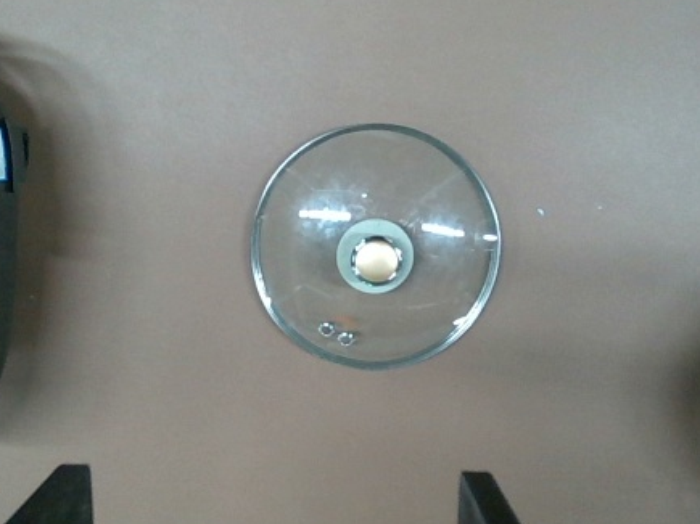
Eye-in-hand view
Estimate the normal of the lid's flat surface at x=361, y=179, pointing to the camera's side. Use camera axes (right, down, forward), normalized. x=0.01, y=0.16, z=-0.99
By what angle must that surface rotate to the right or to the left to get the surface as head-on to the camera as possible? turn it 2° to the left
